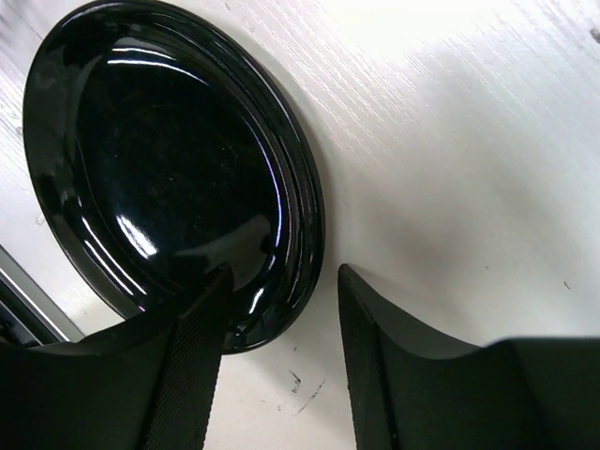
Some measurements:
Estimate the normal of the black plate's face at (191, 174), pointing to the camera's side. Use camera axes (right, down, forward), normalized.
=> (-0.38, 0.39, -0.84)
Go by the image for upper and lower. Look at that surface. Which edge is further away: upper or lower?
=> the lower edge
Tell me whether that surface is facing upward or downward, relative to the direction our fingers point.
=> upward
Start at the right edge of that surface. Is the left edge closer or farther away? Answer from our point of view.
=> farther away
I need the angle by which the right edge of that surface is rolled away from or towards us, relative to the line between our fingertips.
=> towards us by 22°
